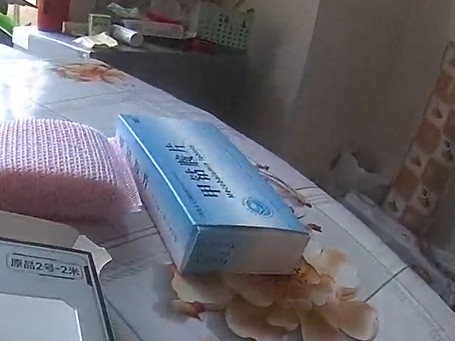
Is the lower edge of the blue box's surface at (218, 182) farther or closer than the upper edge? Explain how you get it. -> Normal (right, down, forward): (0.28, -0.86, -0.42)
Result: Closer.
